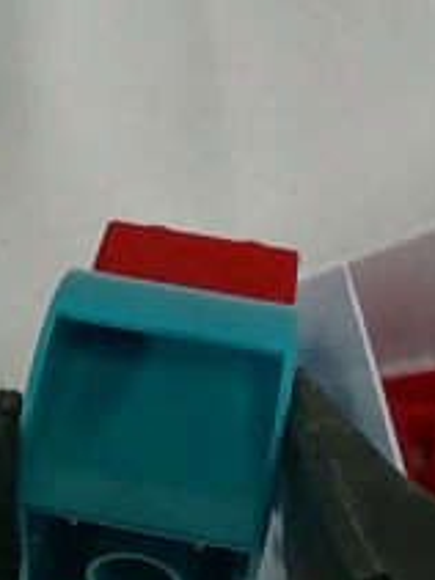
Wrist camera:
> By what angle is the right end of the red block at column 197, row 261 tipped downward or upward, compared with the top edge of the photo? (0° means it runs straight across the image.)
10 deg downward
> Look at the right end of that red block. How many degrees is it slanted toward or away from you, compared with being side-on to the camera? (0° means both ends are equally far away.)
5 deg toward me
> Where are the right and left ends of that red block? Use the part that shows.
column 297, row 278 and column 97, row 244
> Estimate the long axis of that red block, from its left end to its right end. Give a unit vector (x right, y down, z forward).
[0.98, 0.17, -0.06]
